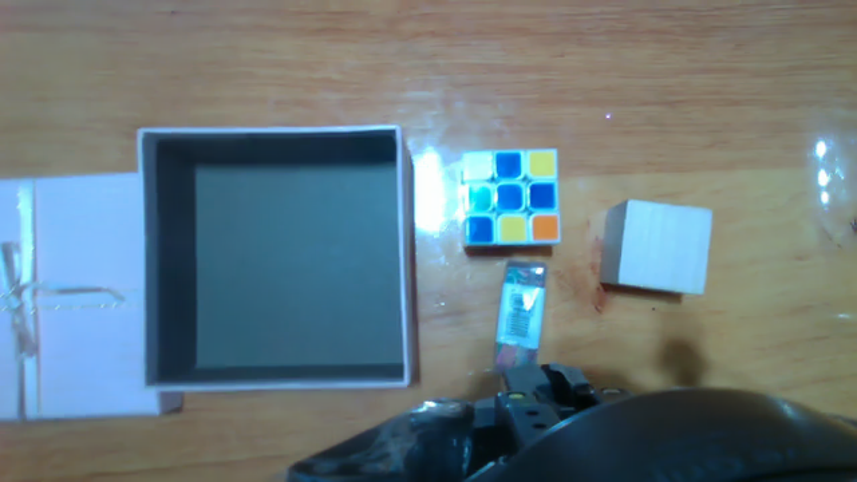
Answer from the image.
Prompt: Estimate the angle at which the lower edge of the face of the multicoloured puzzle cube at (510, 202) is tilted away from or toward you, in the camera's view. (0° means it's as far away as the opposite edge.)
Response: Toward me by 7°

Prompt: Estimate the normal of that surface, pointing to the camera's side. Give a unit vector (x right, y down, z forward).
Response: x=-0.02, y=-0.06, z=-1.00

